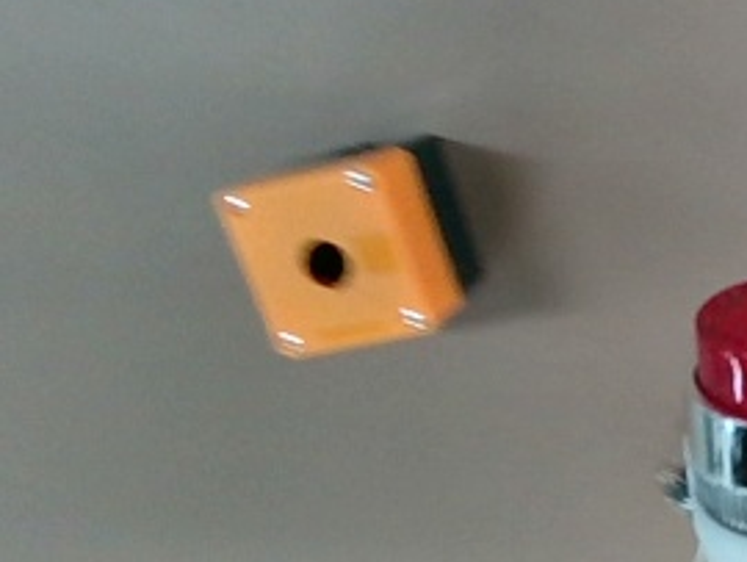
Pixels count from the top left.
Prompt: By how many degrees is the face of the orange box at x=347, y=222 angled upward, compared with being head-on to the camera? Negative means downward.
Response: -19

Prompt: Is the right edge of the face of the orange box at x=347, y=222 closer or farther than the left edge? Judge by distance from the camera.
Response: Closer.

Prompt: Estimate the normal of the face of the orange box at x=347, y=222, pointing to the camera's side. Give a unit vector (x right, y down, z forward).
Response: x=-0.42, y=0.33, z=-0.84

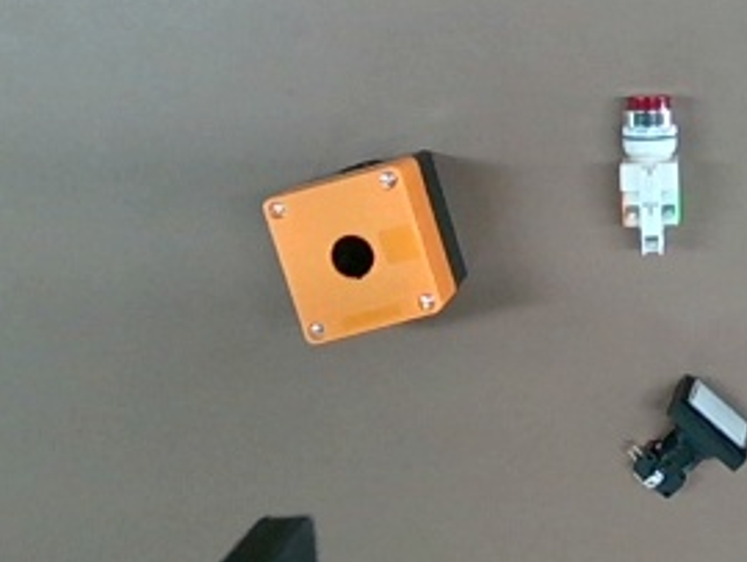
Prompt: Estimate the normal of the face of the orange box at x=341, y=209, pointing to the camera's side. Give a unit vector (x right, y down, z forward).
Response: x=-0.27, y=0.24, z=-0.93

